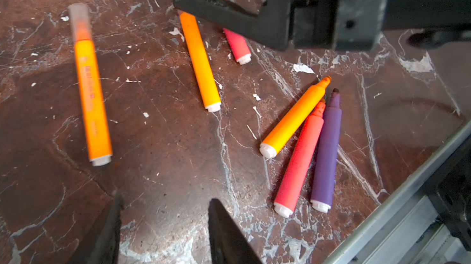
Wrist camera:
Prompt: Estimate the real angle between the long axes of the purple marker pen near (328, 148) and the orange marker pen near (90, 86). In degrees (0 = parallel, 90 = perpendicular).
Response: 39 degrees

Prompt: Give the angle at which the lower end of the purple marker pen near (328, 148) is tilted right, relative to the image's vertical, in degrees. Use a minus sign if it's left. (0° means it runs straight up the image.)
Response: -8

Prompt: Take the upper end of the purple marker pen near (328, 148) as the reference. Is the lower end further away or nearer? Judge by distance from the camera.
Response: Nearer

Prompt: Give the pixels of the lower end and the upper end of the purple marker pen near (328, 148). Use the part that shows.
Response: (319, 211) and (336, 88)

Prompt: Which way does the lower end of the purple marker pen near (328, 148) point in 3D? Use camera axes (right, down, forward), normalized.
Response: x=-0.30, y=0.90, z=-0.30

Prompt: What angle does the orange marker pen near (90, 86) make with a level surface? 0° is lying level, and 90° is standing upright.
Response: 4 degrees

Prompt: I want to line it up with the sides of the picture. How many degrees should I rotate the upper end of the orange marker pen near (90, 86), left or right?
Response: Turn it right by 9 degrees

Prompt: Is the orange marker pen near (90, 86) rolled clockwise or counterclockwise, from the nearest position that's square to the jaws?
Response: Counterclockwise

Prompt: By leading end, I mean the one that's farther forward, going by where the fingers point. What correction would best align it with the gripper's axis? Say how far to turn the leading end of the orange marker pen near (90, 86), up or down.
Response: Turn it down by 46 degrees

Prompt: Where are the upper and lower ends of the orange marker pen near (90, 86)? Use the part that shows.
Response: (76, 3) and (102, 165)

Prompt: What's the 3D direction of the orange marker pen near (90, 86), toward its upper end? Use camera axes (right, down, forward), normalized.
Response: x=-0.31, y=-0.95, z=0.03

